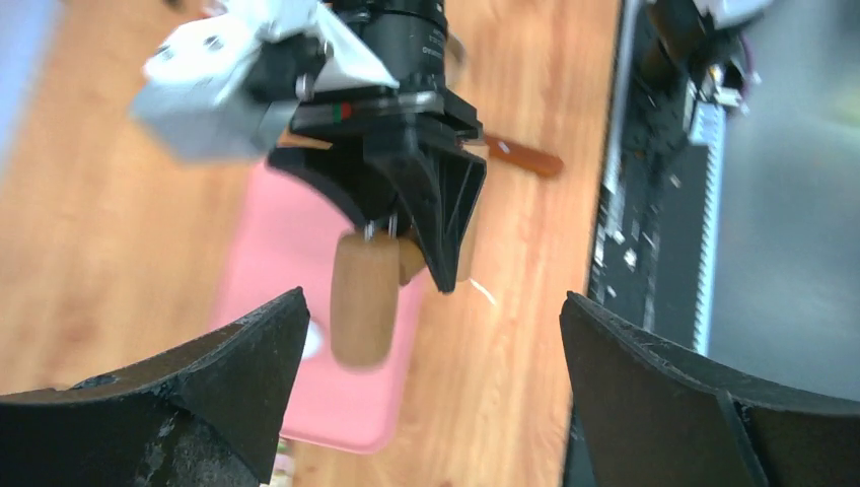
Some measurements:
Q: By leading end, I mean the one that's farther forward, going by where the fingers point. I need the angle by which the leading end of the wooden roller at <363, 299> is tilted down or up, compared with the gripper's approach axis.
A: Up by 53 degrees
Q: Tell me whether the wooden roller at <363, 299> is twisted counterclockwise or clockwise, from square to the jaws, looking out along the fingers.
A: Clockwise
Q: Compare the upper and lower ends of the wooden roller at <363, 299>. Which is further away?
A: Lower
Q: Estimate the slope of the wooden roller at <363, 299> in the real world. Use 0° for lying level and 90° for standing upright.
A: 24 degrees
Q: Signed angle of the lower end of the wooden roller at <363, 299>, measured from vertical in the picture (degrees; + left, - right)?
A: 7
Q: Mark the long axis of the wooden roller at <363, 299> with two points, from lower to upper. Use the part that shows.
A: <355, 368> and <372, 232>
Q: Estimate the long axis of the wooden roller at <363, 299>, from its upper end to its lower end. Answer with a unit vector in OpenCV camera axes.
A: x=-0.15, y=0.96, z=0.23
